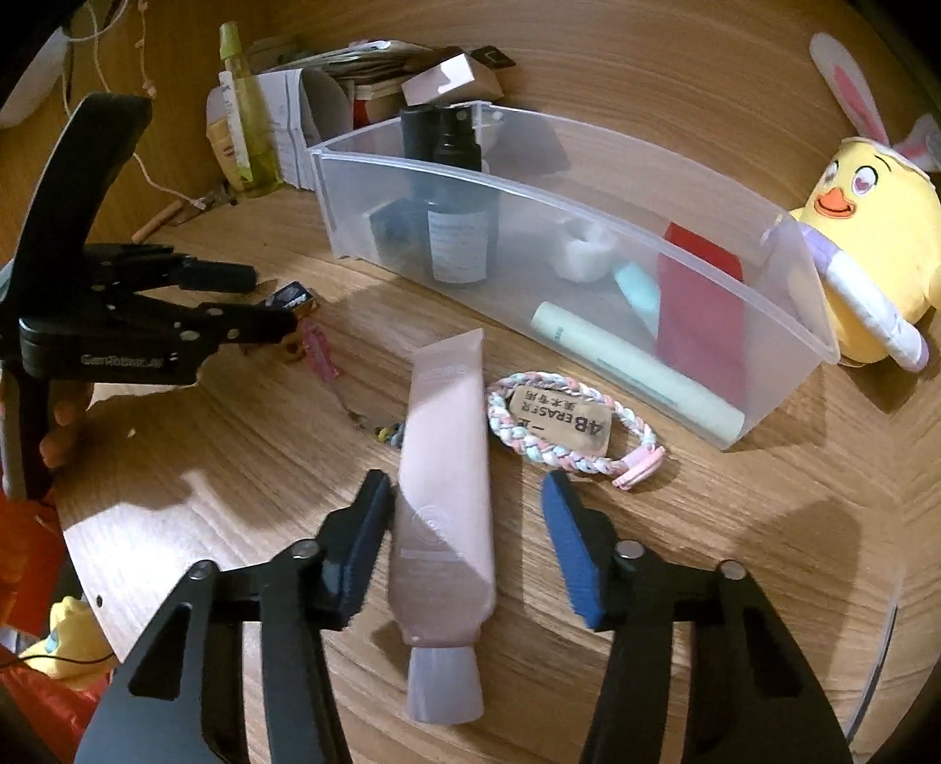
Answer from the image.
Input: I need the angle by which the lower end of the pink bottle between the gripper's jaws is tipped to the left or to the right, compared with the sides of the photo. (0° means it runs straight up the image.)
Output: 2° to the left
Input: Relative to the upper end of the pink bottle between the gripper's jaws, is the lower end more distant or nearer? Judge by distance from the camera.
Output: nearer
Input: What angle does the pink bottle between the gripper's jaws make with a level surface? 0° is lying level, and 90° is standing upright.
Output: 3°
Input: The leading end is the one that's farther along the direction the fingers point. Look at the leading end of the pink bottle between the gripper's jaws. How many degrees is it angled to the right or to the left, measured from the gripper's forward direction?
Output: 0°
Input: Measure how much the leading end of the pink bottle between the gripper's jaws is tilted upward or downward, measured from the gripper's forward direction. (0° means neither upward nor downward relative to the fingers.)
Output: 36° upward
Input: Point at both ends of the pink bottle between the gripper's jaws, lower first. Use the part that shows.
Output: (436, 723) and (449, 327)
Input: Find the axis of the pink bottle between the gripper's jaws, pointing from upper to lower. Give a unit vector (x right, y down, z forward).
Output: [0.01, 0.76, -0.65]
